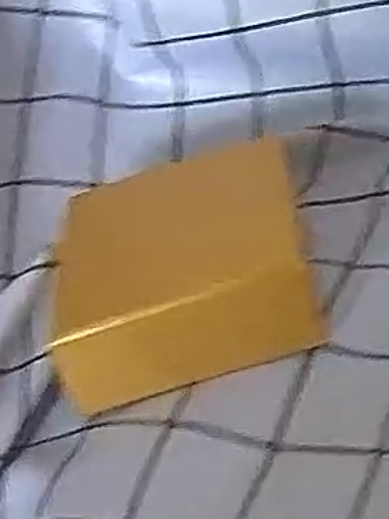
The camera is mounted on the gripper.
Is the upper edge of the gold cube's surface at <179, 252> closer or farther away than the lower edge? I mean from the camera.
Farther away
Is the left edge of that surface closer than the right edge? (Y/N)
N
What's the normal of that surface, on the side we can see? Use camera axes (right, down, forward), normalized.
(-0.27, -0.77, -0.58)
